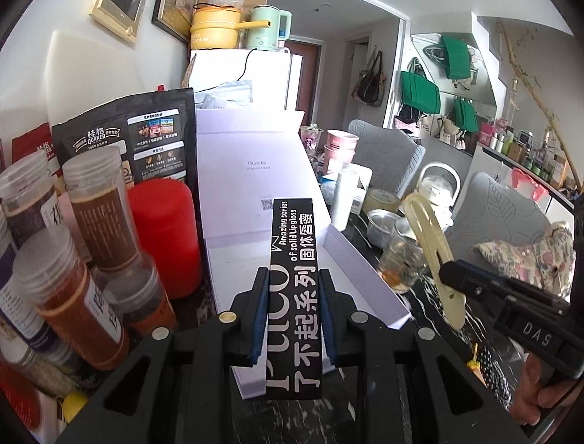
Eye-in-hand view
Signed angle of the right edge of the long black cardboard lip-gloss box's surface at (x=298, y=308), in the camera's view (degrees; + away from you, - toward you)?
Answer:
2
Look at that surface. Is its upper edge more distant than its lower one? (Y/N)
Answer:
Y
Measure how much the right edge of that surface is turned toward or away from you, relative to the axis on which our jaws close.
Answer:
1° toward
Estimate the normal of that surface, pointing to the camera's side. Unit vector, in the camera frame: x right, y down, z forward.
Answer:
[0.01, -0.64, -0.77]
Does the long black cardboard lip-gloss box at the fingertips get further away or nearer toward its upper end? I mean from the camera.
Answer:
further away
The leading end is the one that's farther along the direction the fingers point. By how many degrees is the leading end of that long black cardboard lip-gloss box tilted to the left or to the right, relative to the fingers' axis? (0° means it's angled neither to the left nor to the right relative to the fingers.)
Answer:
0°
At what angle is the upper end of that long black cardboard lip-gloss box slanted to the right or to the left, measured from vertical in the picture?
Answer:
1° left
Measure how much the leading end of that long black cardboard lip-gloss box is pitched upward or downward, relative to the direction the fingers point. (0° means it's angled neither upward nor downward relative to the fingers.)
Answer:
33° up
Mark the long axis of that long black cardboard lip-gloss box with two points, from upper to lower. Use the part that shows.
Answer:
(x=292, y=198) and (x=295, y=400)
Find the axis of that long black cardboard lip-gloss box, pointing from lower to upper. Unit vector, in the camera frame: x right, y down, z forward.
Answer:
[-0.01, -0.76, 0.65]
